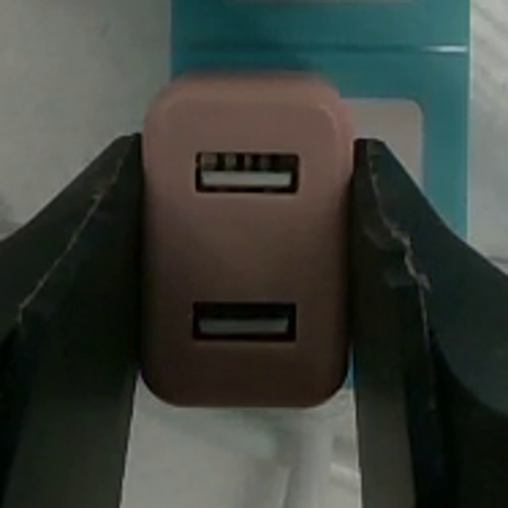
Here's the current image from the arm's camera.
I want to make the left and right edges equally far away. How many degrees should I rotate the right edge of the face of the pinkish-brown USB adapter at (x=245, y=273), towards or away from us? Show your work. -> Normal (right, down, forward): (-0.04, 0.26, -0.96)
Result: turn it away from us by 3 degrees
